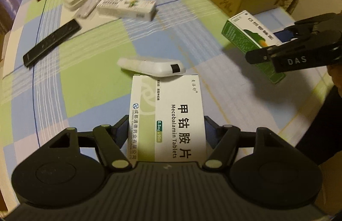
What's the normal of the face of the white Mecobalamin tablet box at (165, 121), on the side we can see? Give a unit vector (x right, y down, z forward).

x=0.04, y=-0.37, z=-0.93

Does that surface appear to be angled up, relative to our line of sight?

yes

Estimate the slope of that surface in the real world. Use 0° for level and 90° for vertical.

6 degrees

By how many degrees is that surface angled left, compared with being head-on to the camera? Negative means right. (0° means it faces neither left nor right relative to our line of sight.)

-1

